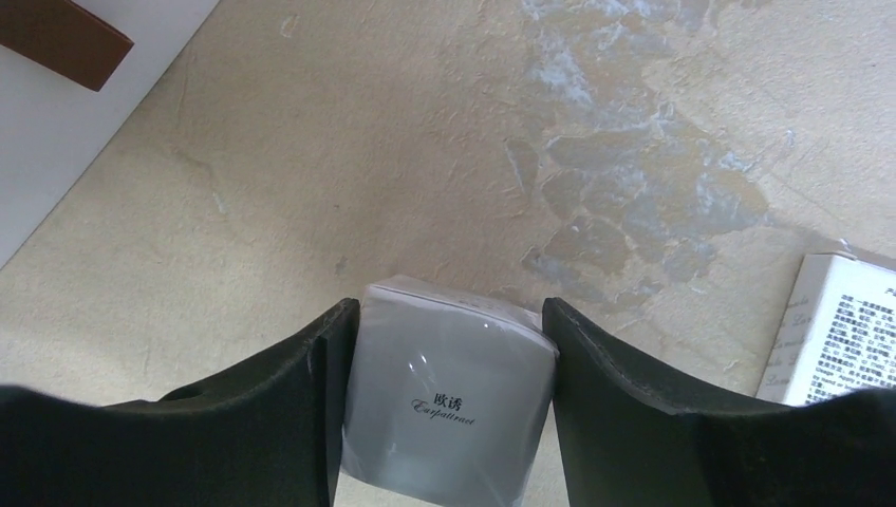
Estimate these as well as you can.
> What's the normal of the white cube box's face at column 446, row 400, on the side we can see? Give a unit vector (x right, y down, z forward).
(-0.03, 0.00, -1.00)
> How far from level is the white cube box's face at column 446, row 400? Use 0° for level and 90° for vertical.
2°.
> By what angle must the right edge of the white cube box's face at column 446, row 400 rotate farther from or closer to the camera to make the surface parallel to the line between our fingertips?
Turn it 1° farther from the camera.
